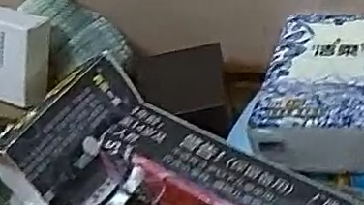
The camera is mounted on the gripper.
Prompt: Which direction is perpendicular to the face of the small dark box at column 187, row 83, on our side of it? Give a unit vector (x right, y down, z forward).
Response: x=-0.24, y=-0.76, z=-0.60

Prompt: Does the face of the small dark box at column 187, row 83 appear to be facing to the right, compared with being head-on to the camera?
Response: Nope

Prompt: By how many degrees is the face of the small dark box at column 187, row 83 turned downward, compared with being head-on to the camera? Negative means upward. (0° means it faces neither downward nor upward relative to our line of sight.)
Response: -53

